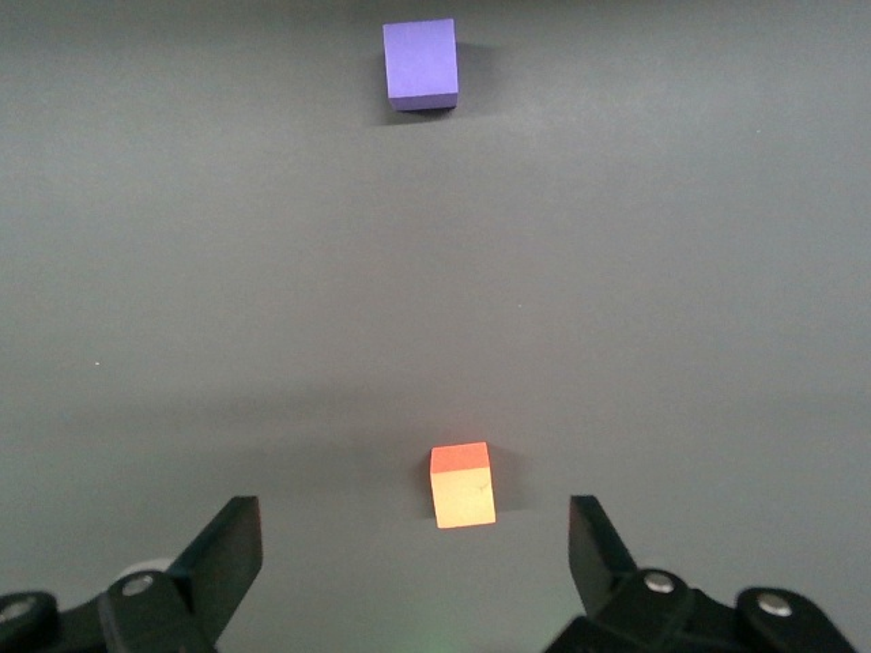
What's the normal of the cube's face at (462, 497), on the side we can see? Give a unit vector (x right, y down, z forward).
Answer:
x=0.01, y=0.17, z=-0.99
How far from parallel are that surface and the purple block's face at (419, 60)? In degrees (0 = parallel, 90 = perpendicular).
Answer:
4 deg
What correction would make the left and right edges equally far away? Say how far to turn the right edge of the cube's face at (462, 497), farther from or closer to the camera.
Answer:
turn it 3 deg closer to the camera
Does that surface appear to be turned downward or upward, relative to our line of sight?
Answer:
downward
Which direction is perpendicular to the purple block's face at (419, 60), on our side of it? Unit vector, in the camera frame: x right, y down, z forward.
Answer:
x=-0.03, y=0.23, z=-0.97
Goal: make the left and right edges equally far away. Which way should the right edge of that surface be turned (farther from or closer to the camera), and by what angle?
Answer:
turn it 3 deg farther from the camera
